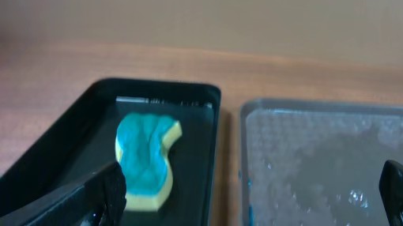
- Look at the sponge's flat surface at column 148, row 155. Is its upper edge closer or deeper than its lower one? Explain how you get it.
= Normal (right, down, forward): x=0.03, y=-0.79, z=-0.61
Result: Deeper
